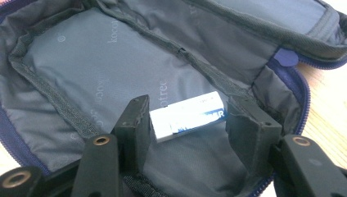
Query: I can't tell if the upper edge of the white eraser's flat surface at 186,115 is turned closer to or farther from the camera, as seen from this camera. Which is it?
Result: Farther
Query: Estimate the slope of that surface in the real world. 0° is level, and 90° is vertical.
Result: 2 degrees
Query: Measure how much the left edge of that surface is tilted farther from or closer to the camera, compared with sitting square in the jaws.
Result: 0 degrees
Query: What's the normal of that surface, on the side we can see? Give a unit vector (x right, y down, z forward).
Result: [0.00, -0.43, -0.90]
